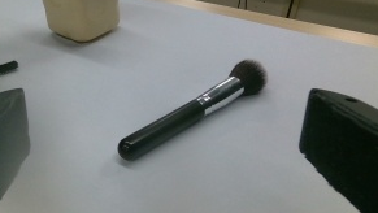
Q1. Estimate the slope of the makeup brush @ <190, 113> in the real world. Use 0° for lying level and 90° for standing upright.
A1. 2 degrees

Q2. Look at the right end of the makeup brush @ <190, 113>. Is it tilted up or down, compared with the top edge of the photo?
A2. Up

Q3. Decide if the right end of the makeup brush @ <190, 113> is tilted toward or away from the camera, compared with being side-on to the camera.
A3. Away from the camera

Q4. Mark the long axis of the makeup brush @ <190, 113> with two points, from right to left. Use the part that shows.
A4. <264, 69> and <119, 154>

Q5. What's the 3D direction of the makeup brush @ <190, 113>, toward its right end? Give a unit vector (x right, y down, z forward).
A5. (0.71, -0.42, 0.56)

